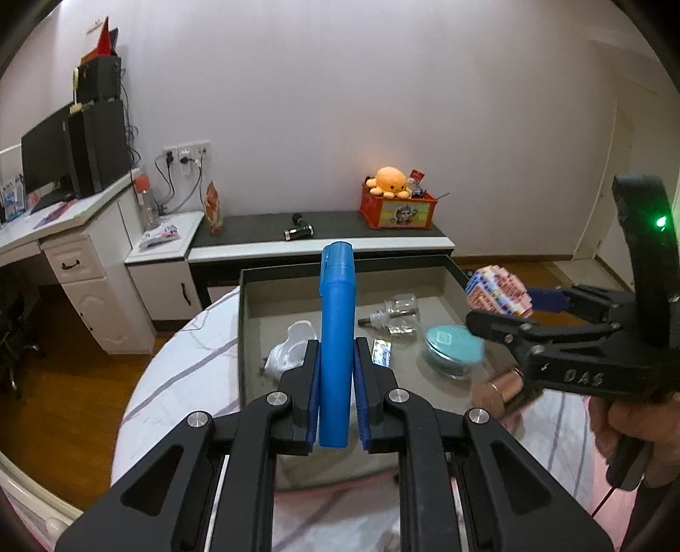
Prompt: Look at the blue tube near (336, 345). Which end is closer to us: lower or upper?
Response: The lower end.

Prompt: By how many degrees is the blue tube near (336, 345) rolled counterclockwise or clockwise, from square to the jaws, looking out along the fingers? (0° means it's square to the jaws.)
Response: 3° clockwise.

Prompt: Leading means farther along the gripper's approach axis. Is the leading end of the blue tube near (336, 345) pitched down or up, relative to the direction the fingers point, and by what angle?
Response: 52° up.

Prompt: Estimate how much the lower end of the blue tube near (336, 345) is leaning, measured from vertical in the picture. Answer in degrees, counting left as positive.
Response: 2

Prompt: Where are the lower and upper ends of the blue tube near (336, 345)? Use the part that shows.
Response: (332, 447) and (340, 241)

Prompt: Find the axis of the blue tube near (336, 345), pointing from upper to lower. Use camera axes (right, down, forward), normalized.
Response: (-0.03, 0.92, -0.40)

